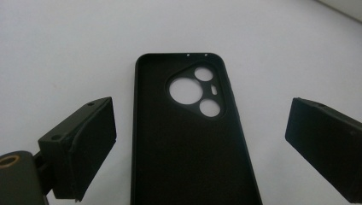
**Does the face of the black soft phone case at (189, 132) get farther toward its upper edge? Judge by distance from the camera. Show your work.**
Normal (right, down, forward): x=0.10, y=-0.52, z=-0.85
Result: Yes

